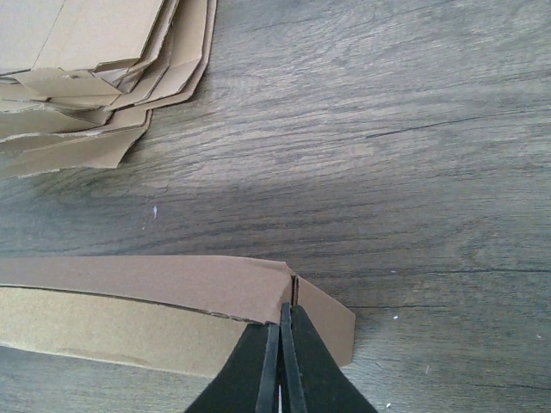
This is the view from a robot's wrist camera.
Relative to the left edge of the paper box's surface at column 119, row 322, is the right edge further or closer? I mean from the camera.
Closer
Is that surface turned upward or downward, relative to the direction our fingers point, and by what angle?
37° upward
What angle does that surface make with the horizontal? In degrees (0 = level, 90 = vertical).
8°
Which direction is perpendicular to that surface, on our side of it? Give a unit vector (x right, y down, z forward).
[-0.36, -0.20, -0.91]
